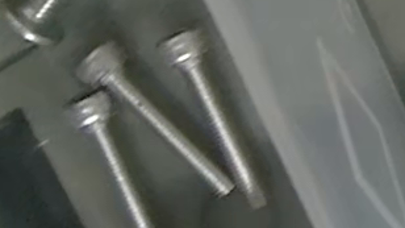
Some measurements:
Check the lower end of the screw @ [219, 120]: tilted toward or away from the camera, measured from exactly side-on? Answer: away
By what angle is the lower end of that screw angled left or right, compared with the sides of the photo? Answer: 26 degrees right
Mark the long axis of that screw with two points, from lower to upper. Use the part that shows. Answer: [260, 207] and [177, 33]
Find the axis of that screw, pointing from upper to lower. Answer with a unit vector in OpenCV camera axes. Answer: (0.45, 0.86, 0.22)
